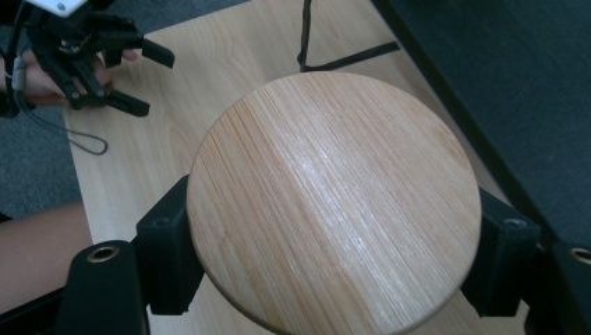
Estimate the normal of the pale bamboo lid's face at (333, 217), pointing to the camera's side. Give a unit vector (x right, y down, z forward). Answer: [-0.01, -0.46, -0.89]
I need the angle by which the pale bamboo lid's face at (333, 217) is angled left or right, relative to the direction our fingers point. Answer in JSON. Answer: {"direction": "left", "degrees": 2}
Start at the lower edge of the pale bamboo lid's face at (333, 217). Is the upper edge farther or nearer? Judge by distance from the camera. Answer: Farther.
